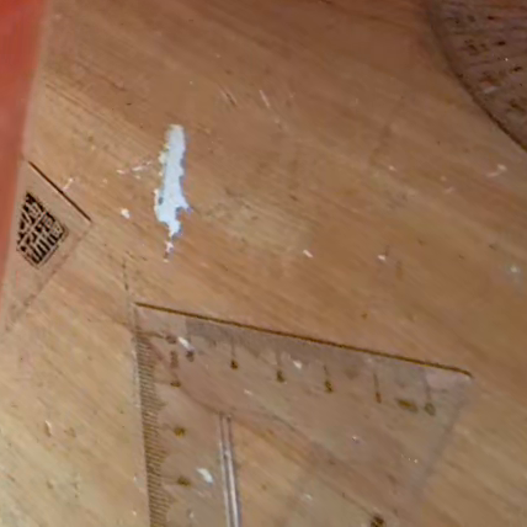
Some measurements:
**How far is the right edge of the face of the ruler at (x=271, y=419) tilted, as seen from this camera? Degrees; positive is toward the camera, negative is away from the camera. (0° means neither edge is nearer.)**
-8

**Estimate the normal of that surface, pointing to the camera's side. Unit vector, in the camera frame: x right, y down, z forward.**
(0.15, 0.00, -0.99)

